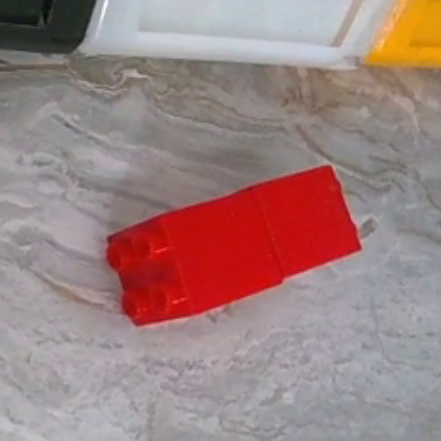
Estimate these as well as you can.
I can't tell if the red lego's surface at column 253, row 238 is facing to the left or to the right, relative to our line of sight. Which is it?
right

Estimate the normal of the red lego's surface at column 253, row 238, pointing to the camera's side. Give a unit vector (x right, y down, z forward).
x=0.63, y=-0.22, z=-0.75

